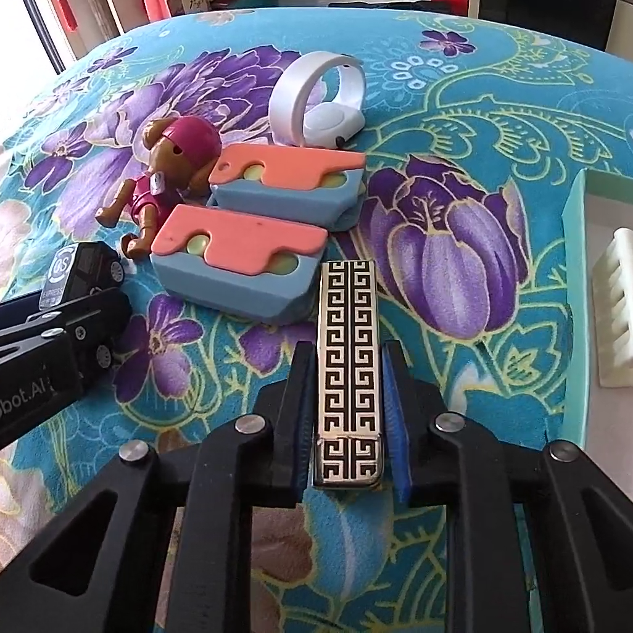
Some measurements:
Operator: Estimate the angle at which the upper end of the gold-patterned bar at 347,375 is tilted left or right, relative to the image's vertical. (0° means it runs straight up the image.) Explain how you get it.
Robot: Ends: upper 342,260; lower 351,489
Result: Left by 2 degrees
